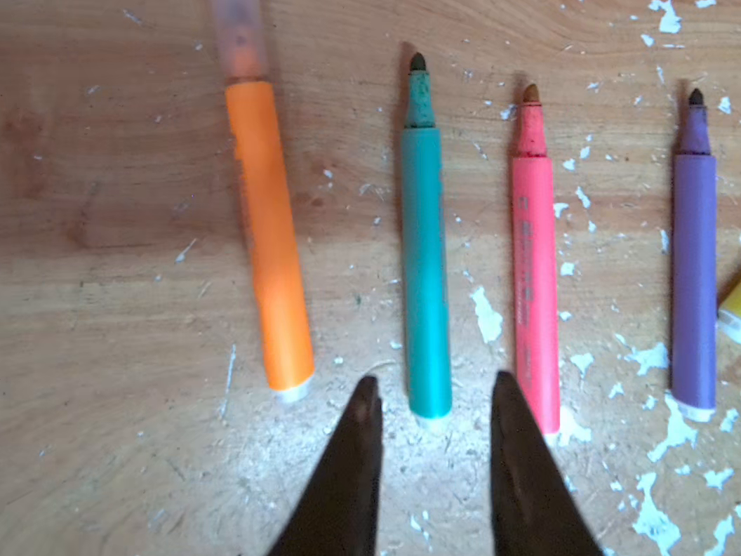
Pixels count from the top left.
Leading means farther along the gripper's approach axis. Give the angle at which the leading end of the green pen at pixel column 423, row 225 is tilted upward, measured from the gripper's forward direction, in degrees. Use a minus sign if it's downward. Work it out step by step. Ends: upper column 418, row 52; lower column 429, row 420
Axis, lower to upper (right, down, forward): x=-0.04, y=-0.97, z=-0.23
Fingers: x=0.08, y=-0.68, z=0.73
Result: 61
